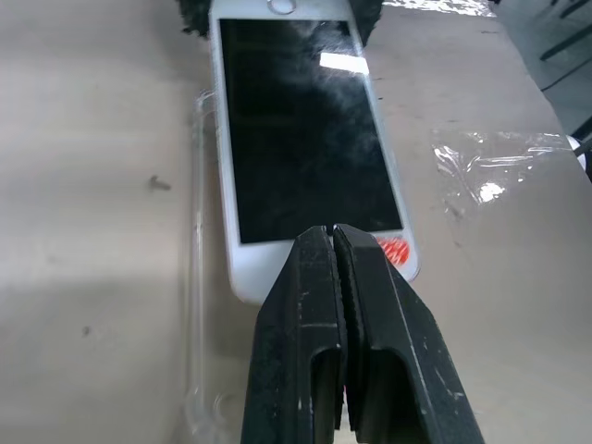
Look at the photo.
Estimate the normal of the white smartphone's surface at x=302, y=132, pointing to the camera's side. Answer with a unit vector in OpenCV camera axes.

x=0.17, y=-0.37, z=-0.91

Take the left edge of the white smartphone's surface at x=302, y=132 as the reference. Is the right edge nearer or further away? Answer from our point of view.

further away

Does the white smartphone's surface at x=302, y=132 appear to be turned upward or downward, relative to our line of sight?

up

